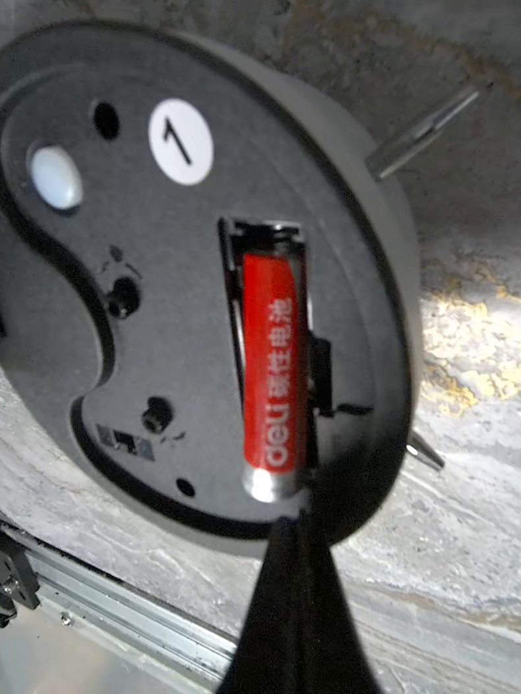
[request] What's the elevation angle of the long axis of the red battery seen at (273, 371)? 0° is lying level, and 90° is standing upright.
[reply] 9 degrees
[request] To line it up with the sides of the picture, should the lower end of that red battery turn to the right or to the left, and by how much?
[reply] turn it to the left by 2 degrees
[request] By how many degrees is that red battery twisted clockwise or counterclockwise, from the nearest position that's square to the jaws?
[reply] counterclockwise by 2 degrees
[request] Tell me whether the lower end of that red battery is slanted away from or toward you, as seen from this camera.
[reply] away from me
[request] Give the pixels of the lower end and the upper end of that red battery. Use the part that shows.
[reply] (279, 501) and (268, 252)
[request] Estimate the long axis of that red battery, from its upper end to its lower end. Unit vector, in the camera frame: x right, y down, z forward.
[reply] x=0.06, y=0.92, z=0.39
